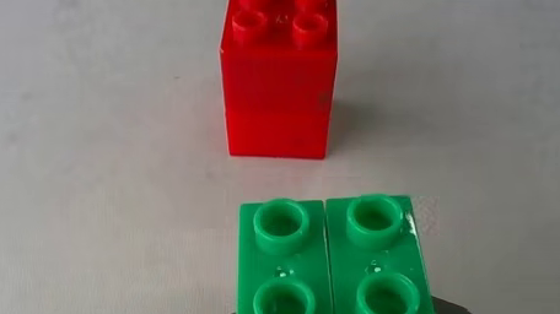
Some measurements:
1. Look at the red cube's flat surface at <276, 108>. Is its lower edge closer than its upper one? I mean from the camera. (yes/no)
No
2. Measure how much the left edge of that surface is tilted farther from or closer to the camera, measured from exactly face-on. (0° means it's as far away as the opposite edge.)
5 deg farther
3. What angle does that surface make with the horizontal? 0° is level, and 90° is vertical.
77 deg
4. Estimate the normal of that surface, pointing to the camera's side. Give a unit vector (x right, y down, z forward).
(-0.08, 0.54, -0.84)
